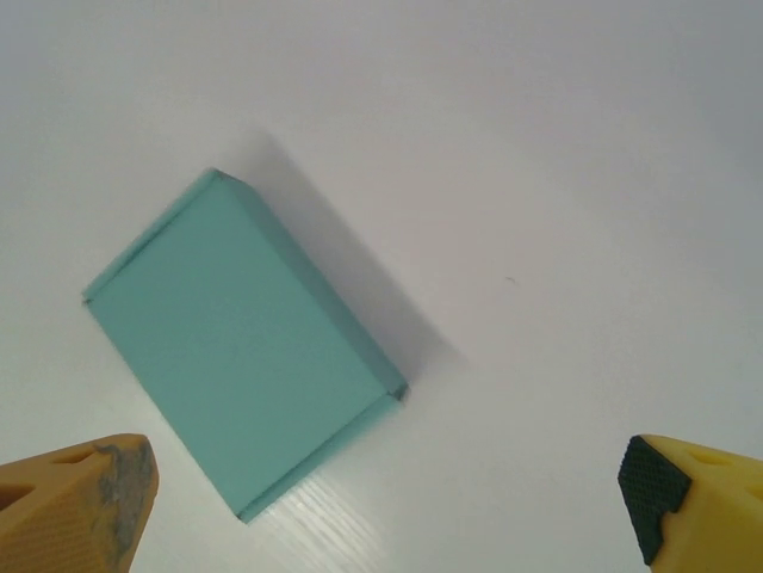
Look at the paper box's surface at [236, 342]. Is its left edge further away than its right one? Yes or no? yes
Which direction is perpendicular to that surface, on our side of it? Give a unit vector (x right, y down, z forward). [-0.20, -0.04, -0.98]
